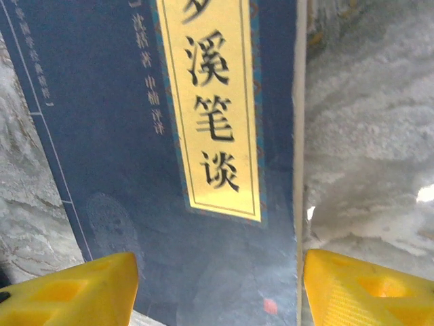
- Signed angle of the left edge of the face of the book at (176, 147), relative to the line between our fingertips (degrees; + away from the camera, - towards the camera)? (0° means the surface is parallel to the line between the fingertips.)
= 25
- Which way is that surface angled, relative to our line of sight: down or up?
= Down.
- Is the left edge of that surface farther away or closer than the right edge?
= Farther away.
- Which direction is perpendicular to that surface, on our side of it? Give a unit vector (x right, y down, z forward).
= (-0.42, 0.38, -0.82)
